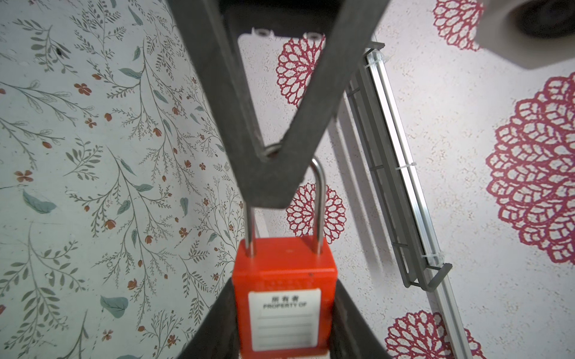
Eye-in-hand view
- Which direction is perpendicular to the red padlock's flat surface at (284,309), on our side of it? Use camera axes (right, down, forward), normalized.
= x=0.07, y=0.33, z=-0.94
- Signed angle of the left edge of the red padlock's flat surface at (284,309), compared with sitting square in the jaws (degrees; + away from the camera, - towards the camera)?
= -3
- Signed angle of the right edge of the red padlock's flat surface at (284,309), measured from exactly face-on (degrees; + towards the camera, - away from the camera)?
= -5
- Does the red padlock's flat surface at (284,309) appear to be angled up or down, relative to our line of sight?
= down
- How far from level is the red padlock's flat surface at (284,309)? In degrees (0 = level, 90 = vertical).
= 75 degrees
